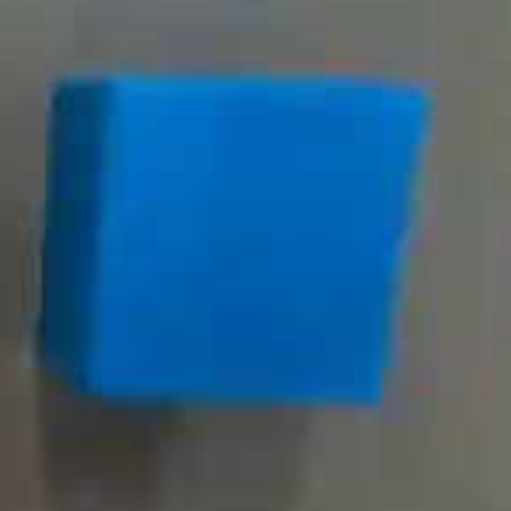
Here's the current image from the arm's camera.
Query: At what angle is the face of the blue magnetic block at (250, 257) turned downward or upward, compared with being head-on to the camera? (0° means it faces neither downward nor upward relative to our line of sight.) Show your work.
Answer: Normal (right, down, forward): (0.27, 0.08, -0.96)
Result: 5° down
